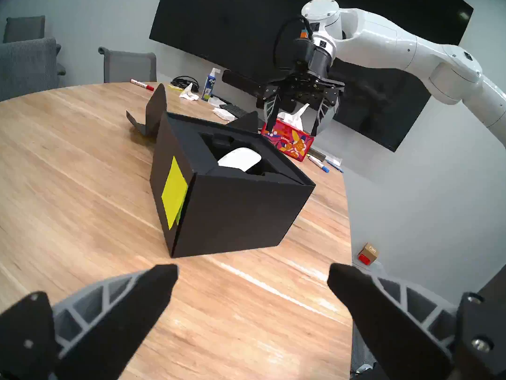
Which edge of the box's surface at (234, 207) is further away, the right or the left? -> Right.
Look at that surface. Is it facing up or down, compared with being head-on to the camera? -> Down.
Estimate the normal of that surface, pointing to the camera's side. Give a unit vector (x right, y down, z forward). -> x=0.44, y=0.59, z=-0.68
